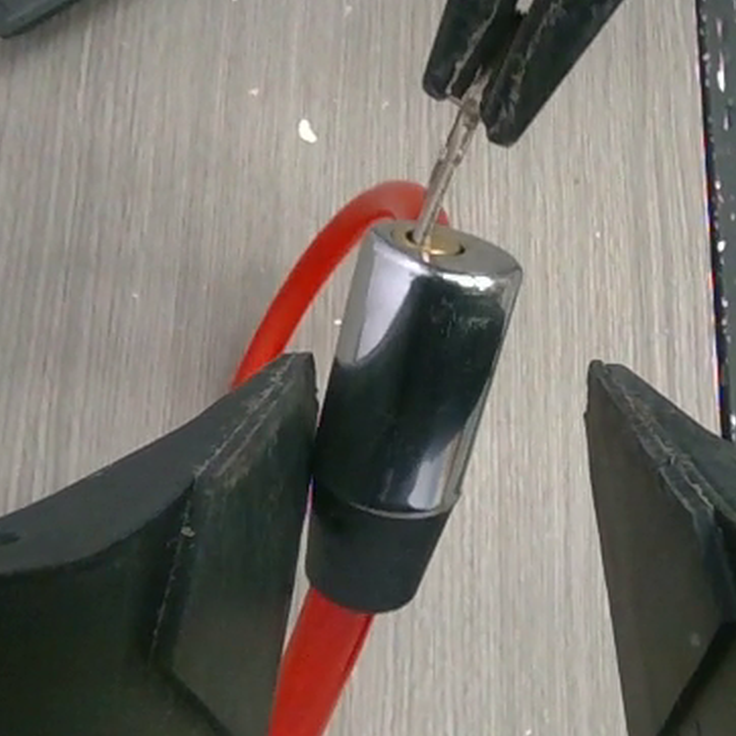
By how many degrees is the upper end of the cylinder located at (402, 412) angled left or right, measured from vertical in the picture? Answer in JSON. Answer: {"direction": "right", "degrees": 13}
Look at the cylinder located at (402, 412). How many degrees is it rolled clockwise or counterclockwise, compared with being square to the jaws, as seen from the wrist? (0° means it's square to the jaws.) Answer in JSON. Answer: {"direction": "clockwise", "degrees": 16}
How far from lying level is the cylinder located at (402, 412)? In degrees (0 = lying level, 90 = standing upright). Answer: 31 deg
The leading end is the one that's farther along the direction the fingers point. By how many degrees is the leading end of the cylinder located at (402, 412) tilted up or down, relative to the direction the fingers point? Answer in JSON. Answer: {"direction": "up", "degrees": 54}
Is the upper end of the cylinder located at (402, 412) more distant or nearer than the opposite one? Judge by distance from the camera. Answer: nearer
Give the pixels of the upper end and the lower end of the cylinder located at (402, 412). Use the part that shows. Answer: (444, 227) and (357, 610)
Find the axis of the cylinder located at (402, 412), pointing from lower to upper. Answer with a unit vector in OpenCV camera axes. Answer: (0.19, -0.91, -0.36)
